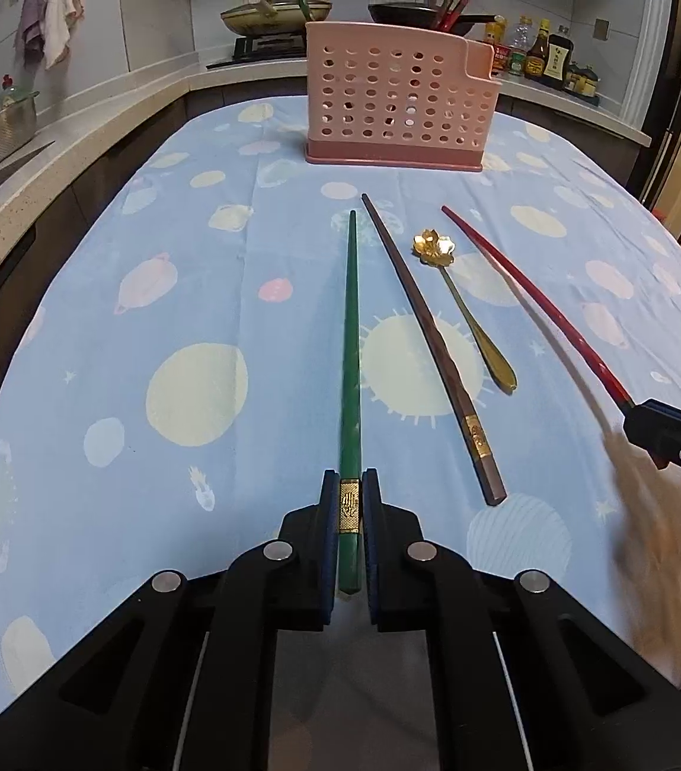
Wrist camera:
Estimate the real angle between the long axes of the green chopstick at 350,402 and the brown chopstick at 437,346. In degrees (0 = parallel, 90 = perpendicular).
13°
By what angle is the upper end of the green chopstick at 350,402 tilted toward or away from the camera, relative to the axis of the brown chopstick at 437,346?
6° away
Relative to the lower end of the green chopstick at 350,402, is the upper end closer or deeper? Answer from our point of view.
Deeper
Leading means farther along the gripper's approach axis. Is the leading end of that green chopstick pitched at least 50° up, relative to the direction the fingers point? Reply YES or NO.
NO
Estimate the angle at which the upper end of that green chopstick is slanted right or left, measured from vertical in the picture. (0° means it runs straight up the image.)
0°
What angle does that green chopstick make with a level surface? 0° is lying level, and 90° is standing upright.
4°
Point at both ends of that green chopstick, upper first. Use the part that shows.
351,210 and 349,593
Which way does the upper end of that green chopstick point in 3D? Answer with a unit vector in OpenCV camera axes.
(0.02, -0.79, 0.61)
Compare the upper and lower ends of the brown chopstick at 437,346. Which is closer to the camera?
Lower
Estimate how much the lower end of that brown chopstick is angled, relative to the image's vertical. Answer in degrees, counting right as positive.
24
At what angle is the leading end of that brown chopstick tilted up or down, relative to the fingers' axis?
42° up
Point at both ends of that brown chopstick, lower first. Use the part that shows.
498,504 and 362,194
